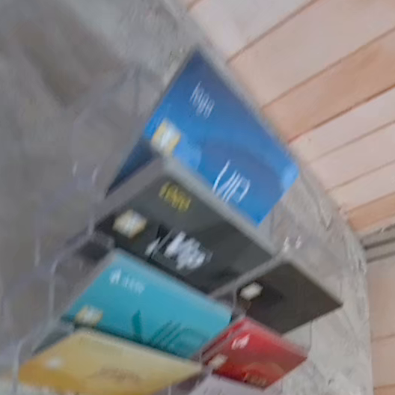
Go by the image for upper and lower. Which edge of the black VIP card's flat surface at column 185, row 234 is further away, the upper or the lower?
lower

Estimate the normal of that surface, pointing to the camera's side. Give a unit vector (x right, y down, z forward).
[0.22, 0.78, -0.59]

